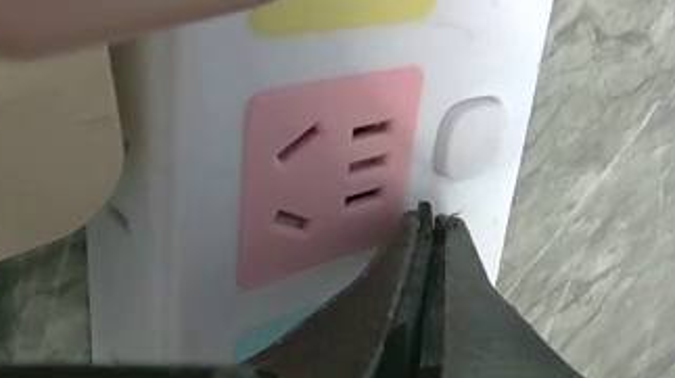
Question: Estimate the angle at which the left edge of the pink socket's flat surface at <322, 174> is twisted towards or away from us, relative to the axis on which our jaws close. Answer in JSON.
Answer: {"direction": "towards", "degrees": 44}

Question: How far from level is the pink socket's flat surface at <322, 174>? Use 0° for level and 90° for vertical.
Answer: 1 degree

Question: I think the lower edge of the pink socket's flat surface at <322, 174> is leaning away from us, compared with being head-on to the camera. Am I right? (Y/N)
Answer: Y

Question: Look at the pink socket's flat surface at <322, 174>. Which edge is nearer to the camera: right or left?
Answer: Left

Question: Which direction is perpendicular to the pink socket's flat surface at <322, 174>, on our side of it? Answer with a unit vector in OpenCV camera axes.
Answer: (0.58, 0.43, -0.69)

